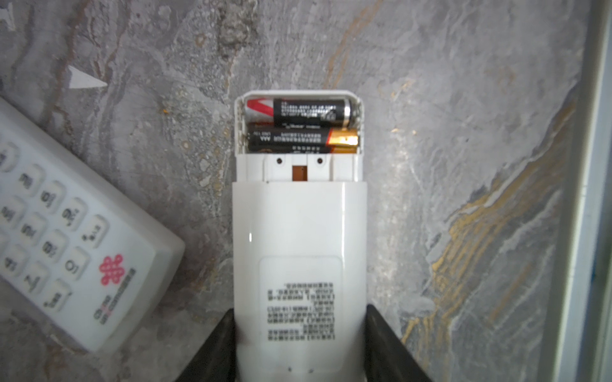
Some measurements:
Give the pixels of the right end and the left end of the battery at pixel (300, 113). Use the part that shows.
(356, 116) and (244, 110)
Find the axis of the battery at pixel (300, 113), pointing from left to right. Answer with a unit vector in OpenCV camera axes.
x=1.00, y=0.04, z=0.06
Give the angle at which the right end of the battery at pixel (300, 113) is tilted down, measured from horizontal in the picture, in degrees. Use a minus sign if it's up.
3
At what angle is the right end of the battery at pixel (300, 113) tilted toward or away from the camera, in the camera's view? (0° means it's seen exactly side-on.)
away from the camera by 1 deg
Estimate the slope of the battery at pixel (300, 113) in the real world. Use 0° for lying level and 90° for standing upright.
4 deg
